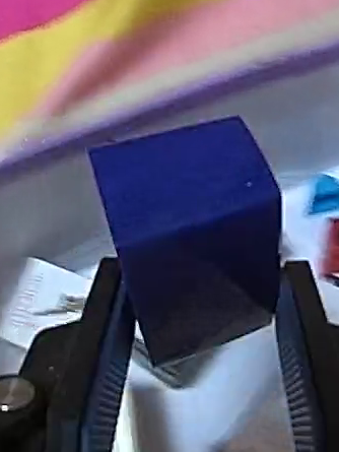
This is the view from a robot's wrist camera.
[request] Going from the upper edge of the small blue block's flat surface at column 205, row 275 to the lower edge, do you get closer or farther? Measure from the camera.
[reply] Farther
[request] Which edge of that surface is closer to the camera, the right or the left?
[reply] Left
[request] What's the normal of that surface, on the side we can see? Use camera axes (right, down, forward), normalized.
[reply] (0.29, 0.77, -0.57)
